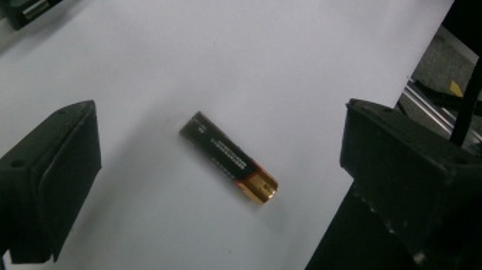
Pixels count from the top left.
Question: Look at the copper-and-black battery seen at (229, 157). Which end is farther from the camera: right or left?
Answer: The right end.

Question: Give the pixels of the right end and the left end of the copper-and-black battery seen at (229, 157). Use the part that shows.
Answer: (271, 197) and (190, 120)

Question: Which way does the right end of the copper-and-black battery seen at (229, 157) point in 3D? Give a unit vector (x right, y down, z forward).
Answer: [0.70, 0.68, 0.22]

